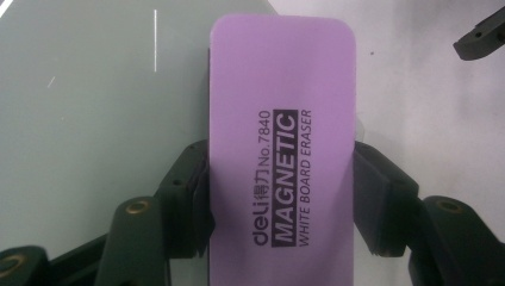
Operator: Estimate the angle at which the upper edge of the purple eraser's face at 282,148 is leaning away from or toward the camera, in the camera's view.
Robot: toward the camera by 2 degrees
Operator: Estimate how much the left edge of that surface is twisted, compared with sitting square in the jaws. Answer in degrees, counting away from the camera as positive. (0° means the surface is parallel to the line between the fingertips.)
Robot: -3
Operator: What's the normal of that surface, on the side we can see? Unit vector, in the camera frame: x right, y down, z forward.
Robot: x=0.06, y=0.02, z=-1.00
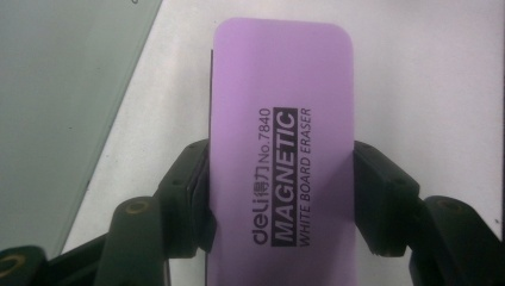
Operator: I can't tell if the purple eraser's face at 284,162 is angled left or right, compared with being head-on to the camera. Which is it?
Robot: right
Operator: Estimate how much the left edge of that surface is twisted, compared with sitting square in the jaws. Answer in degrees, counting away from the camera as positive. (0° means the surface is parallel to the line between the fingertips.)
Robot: -5
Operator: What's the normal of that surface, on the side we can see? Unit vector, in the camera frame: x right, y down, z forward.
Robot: x=0.08, y=-0.12, z=-0.99
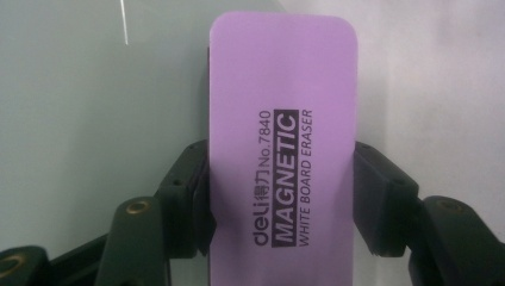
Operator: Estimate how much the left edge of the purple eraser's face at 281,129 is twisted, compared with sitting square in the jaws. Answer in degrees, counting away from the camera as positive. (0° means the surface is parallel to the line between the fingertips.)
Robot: 1
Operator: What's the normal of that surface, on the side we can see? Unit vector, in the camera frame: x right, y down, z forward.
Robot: x=-0.01, y=0.09, z=-1.00
